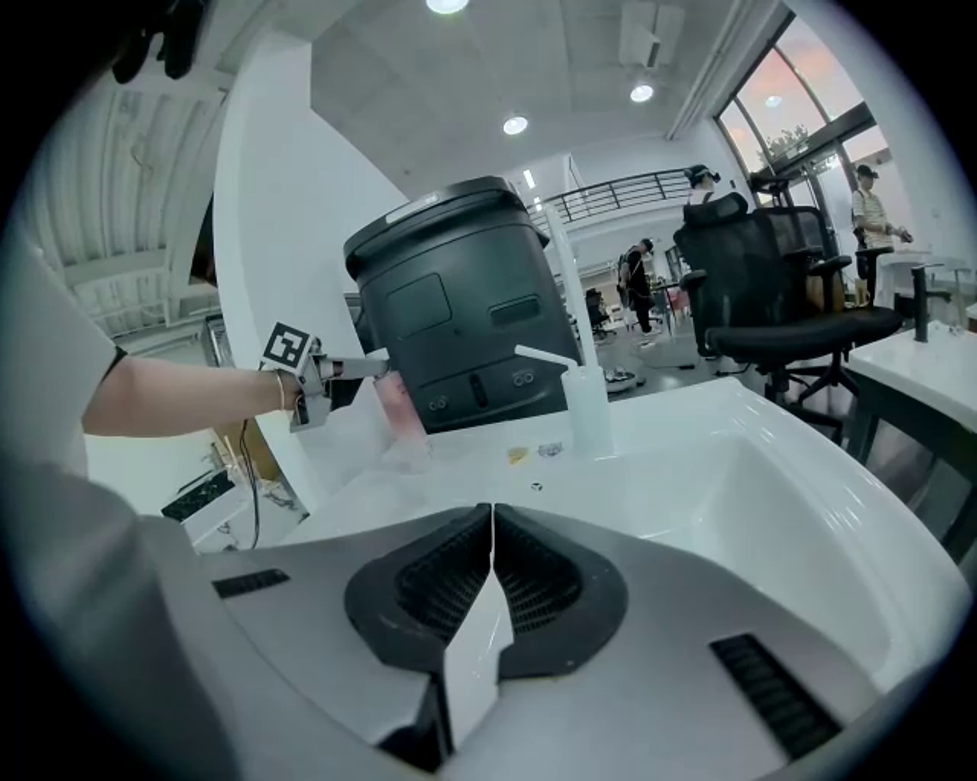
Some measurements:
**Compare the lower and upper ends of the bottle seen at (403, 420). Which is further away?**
Lower.

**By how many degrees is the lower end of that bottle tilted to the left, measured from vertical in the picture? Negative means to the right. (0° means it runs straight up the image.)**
-22

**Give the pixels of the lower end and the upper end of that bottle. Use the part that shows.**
(424, 468) and (385, 371)

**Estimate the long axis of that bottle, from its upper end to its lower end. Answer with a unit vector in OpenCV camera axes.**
[0.25, 0.93, 0.27]

